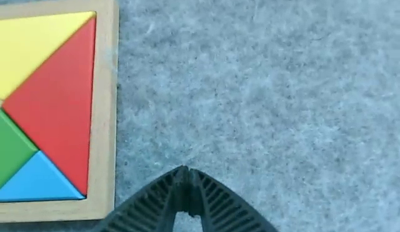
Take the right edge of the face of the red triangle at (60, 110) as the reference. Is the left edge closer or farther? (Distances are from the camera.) Farther.
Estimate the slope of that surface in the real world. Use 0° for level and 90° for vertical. 1°.
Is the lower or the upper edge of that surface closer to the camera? Lower.
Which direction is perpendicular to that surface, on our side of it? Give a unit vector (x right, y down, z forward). [-0.07, -0.25, -0.97]
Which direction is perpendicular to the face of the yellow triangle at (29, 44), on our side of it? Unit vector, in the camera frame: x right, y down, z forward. [-0.08, -0.26, -0.96]
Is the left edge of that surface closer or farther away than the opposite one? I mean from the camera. Farther away.
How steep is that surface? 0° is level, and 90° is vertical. 1°.
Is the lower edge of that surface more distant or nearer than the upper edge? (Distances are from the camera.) Nearer.
